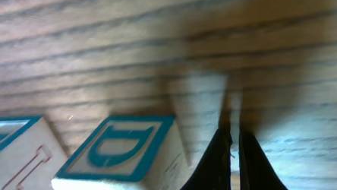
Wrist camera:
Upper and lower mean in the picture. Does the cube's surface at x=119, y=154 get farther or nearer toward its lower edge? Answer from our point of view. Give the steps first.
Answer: Normal (right, down, forward): (-0.23, -0.81, -0.54)
Result: nearer
